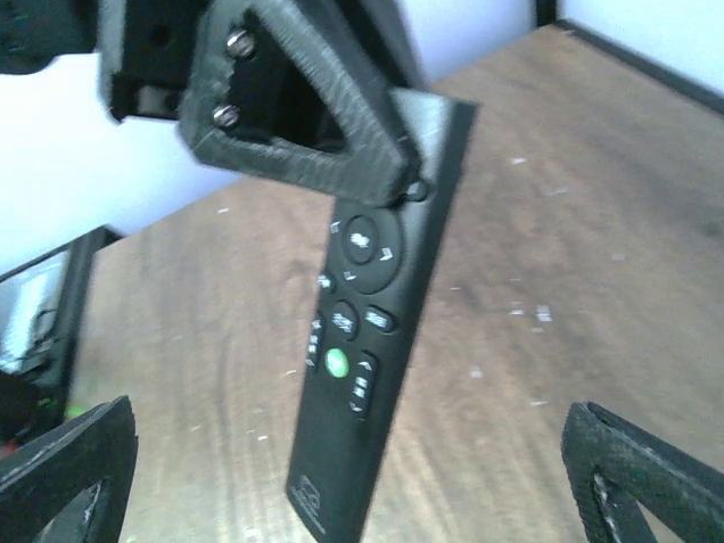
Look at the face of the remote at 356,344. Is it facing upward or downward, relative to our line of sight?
down

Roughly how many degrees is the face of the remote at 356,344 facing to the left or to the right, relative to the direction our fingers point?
left by 44°

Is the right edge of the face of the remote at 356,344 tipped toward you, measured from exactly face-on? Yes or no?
yes

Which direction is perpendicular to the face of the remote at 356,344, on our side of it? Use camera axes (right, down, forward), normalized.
[-0.69, 0.13, -0.71]

